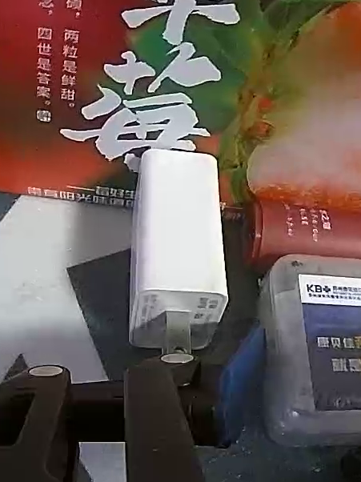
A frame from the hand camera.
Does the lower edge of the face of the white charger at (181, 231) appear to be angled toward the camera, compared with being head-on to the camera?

Yes

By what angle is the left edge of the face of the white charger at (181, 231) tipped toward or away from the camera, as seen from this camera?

Toward by 12 degrees

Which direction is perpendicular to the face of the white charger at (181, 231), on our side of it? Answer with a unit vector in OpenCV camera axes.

[0.17, -0.53, -0.83]

